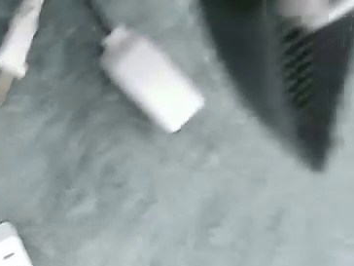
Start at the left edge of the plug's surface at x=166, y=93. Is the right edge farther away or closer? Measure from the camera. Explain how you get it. Normal (right, down, forward): (0.48, 0.23, -0.85)
Result: farther away
